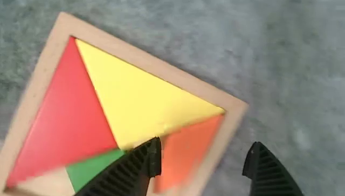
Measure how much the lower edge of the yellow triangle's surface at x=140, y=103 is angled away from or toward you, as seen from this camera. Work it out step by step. Normal (right, down, forward): [0.12, 0.12, -0.99]
Result: 8° away
